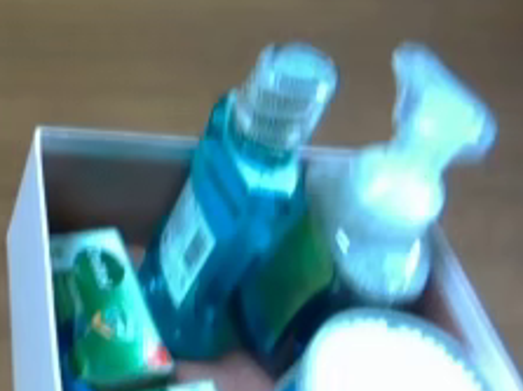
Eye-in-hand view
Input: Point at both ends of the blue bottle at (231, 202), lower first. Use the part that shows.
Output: (165, 352) and (301, 43)
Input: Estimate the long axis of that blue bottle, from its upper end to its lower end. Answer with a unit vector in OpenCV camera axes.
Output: x=-0.32, y=0.74, z=0.59
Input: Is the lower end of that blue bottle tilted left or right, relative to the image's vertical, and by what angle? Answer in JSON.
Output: {"direction": "left", "degrees": 24}
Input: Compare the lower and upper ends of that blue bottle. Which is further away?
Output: lower
